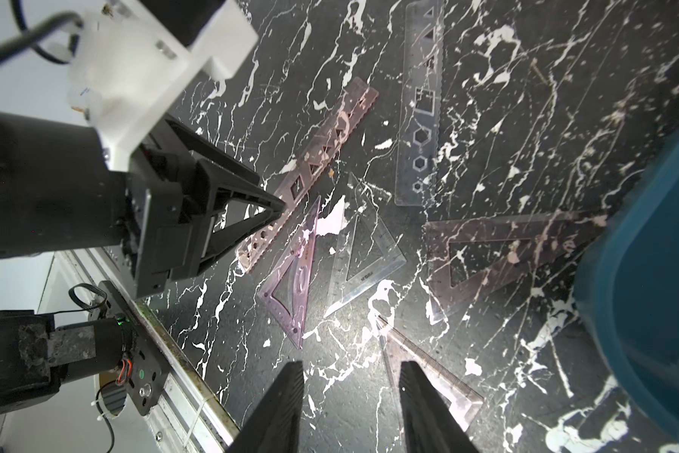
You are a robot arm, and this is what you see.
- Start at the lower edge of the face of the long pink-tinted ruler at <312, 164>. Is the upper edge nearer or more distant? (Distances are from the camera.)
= More distant.
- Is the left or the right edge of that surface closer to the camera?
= Right.
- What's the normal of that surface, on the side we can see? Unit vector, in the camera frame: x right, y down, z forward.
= (-0.47, -0.11, -0.87)
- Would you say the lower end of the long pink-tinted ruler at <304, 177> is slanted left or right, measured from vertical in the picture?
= Left.
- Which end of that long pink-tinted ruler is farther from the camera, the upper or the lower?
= Lower.
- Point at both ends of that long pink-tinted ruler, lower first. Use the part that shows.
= <243, 270> and <366, 81>
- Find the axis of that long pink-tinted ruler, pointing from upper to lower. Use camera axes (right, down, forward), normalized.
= (-0.59, 0.77, 0.23)
